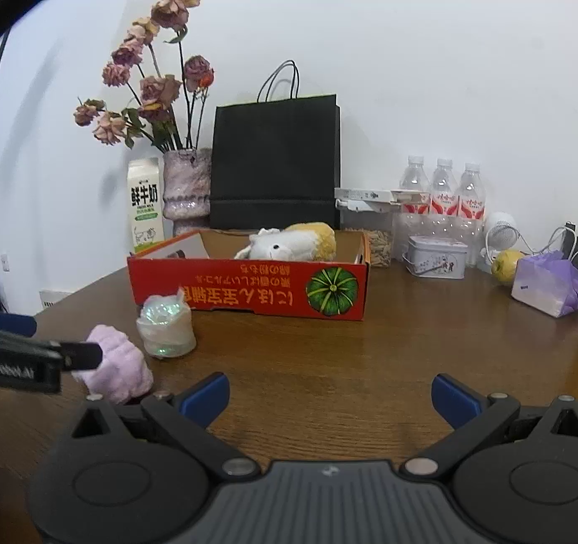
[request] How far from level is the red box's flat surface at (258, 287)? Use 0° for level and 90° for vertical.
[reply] 87 degrees
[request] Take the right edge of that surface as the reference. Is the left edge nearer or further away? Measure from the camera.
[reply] further away
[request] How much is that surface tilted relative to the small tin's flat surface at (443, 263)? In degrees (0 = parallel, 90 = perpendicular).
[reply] 8 degrees
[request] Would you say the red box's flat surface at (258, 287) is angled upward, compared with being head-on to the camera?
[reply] no
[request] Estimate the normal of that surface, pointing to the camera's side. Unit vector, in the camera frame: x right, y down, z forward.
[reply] x=-0.21, y=0.34, z=-0.92
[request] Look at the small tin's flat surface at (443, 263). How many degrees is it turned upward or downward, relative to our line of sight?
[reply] 13 degrees down
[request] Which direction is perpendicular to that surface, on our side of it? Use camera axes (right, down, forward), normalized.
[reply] x=-0.10, y=0.24, z=-0.97
